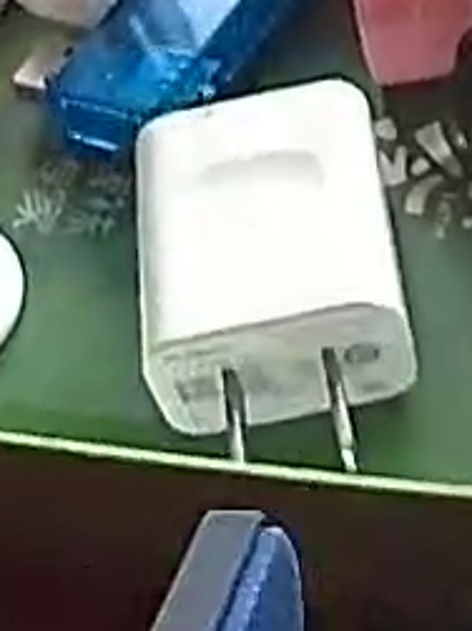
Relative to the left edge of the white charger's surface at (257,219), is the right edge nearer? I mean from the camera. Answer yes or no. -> yes
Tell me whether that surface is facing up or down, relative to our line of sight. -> up
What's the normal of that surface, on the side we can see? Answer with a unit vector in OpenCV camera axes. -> (-0.22, -0.61, -0.76)
